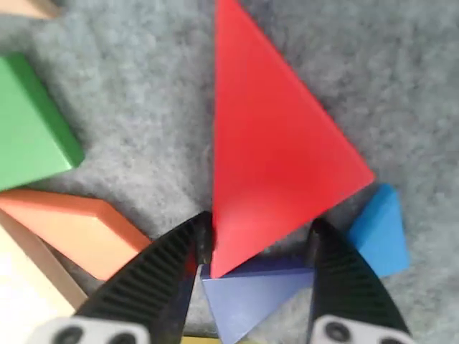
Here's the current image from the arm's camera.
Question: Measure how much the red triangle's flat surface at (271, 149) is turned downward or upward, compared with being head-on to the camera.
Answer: 29 degrees downward

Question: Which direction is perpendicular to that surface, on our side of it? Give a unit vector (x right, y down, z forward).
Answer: x=-0.08, y=0.55, z=-0.83

